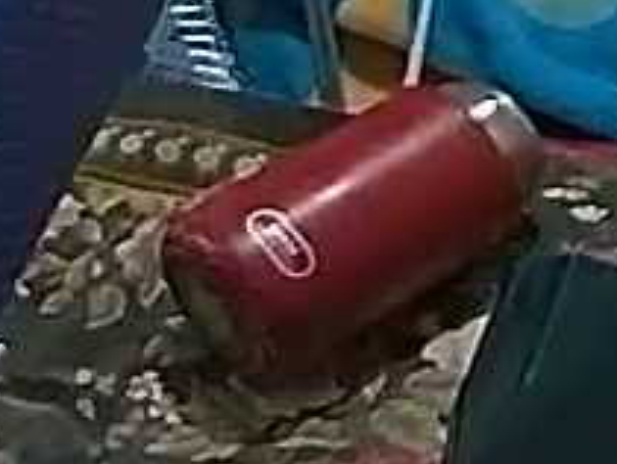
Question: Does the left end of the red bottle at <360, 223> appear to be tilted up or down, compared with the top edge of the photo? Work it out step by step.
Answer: Ends: left <190, 322>; right <528, 119>
Result: down

